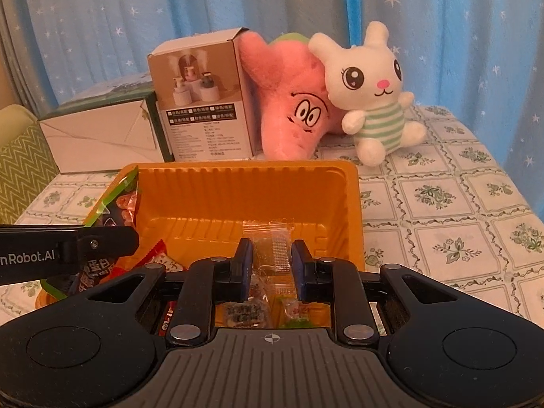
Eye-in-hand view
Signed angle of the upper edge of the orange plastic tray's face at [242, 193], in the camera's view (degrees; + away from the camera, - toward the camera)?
-31
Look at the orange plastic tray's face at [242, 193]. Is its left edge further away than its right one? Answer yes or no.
Yes.
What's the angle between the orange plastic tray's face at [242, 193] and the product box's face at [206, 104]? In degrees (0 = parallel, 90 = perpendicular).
9°.
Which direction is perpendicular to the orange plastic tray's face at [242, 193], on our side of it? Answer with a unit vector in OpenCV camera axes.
(-0.19, 0.53, -0.83)
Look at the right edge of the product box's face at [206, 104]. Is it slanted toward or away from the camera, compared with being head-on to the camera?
Toward.
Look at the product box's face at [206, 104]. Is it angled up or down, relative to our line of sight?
Down.
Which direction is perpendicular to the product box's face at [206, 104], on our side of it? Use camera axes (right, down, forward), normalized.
(-0.11, 0.64, -0.76)
